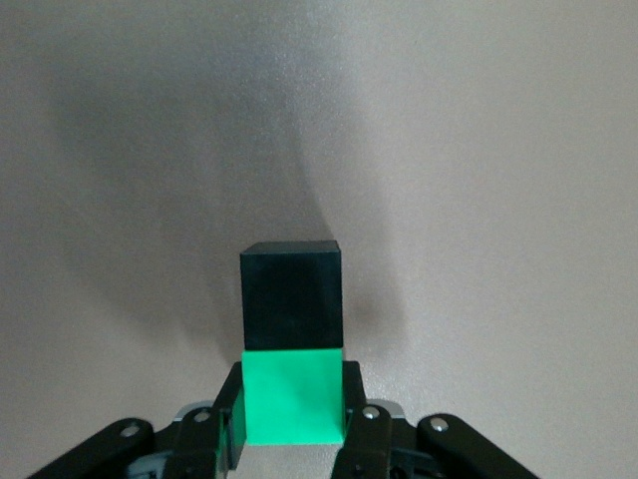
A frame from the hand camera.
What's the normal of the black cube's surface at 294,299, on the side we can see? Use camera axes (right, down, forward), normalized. (0.00, -0.02, -1.00)
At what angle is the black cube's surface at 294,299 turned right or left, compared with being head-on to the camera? Left by 3°.
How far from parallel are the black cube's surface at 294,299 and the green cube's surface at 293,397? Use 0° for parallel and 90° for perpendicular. 1°.
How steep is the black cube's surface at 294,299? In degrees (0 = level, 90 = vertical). 2°.
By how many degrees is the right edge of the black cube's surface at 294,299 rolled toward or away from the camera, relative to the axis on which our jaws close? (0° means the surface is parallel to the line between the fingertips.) 0°.
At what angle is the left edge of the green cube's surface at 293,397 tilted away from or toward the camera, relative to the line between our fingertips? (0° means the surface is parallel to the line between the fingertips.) 0°.
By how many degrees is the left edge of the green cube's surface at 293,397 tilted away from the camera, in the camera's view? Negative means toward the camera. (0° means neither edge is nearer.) 4
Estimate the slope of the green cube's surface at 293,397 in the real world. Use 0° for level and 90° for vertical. 3°.
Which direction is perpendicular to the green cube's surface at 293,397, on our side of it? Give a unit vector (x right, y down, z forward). (0.00, -0.04, -1.00)
